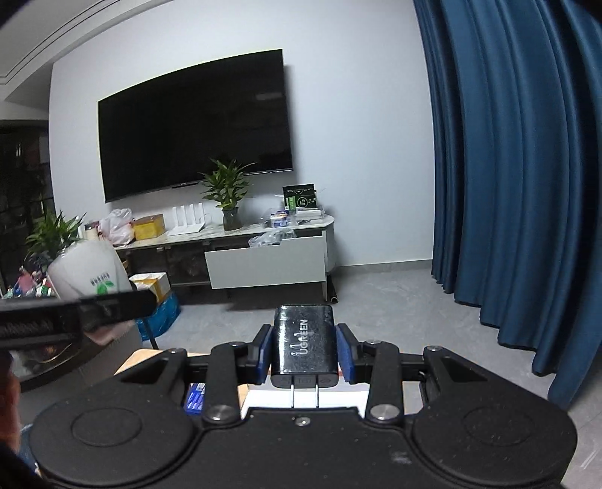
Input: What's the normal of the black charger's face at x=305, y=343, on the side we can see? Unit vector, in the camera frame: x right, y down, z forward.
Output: x=-0.03, y=-0.84, z=-0.54
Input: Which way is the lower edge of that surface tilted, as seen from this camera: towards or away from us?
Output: Towards us
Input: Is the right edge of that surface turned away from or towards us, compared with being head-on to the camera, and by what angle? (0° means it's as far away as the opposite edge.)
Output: 1° towards us
